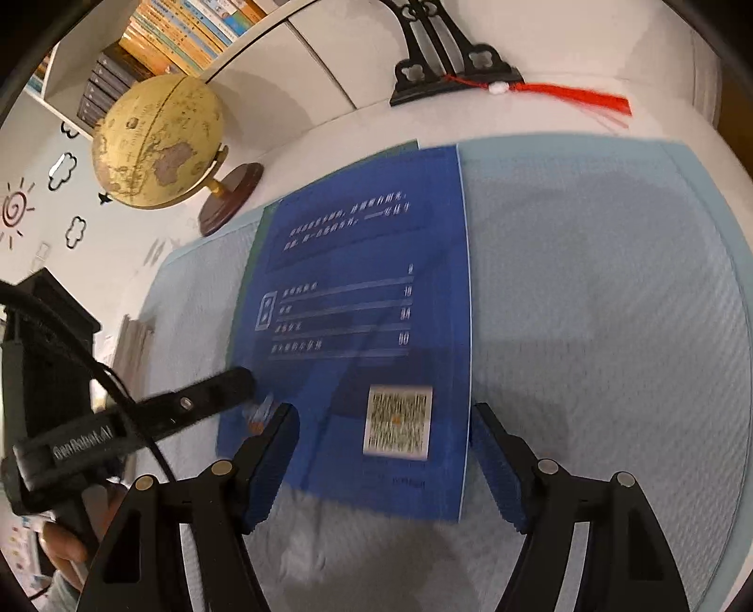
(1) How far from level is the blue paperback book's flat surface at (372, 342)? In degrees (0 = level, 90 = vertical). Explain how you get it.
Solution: Normal (right, down, forward): (-0.43, -0.40, -0.81)
Up: (-0.45, -0.43, -0.78)
Result: 2°
